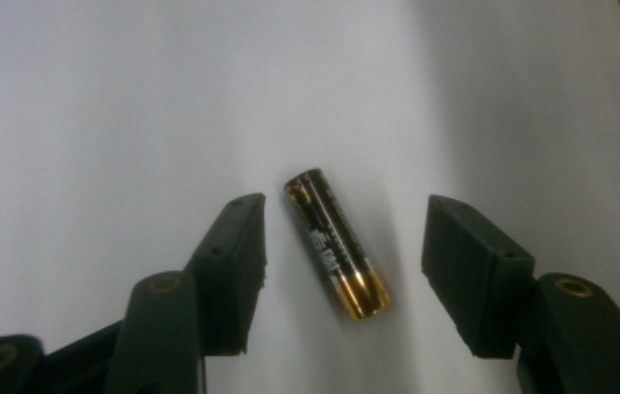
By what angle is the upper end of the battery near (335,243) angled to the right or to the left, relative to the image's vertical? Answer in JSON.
{"direction": "left", "degrees": 27}
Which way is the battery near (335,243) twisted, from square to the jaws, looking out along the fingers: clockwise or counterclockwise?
CCW
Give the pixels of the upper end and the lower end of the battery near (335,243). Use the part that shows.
(299,174) and (372,315)
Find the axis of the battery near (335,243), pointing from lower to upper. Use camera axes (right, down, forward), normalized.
[-0.45, -0.88, 0.17]
